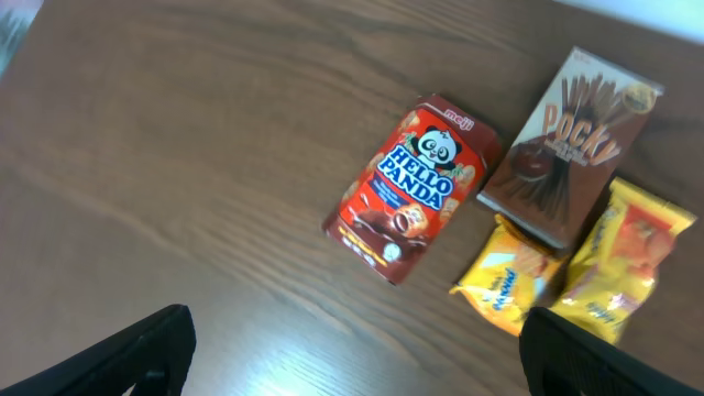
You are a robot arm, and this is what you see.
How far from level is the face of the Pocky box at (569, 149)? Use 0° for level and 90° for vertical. 2 deg.
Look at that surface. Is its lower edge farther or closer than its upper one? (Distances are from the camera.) Closer.
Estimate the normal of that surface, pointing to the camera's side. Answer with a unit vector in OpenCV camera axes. x=-0.14, y=-0.15, z=-0.98
